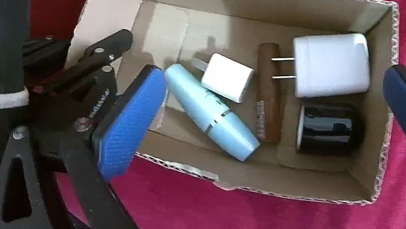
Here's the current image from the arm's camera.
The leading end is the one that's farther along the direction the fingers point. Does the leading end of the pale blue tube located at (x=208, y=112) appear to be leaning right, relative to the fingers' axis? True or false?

False

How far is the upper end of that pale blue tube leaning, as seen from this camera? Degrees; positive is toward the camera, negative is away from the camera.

-16

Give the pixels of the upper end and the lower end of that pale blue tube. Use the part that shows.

(x=168, y=66) and (x=251, y=154)

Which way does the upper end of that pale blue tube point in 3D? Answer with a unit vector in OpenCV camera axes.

(-0.65, -0.71, 0.27)

